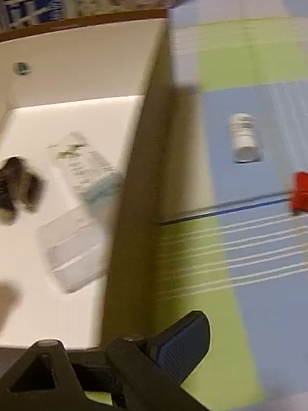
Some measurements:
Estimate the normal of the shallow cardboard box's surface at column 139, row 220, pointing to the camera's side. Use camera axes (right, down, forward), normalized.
x=0.98, y=-0.02, z=-0.20
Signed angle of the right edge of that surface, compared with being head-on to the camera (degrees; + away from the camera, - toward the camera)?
76
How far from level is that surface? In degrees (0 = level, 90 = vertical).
89°
